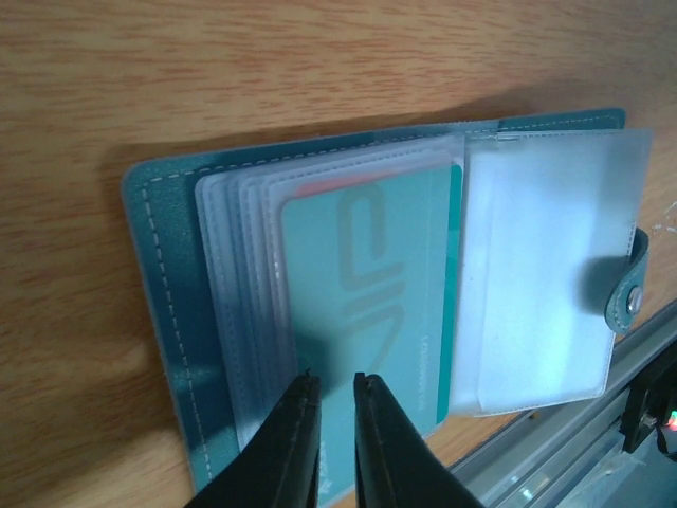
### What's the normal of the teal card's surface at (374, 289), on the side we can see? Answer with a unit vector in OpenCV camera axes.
x=0.57, y=0.27, z=-0.78

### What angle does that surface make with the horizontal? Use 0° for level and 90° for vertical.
1°

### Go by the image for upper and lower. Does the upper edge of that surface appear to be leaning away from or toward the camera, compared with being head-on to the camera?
toward

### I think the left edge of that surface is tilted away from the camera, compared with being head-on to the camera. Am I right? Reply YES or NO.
NO

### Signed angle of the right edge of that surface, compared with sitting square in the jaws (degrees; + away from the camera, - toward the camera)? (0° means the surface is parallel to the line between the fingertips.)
35

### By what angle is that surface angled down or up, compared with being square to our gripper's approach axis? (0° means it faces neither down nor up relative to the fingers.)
7° up

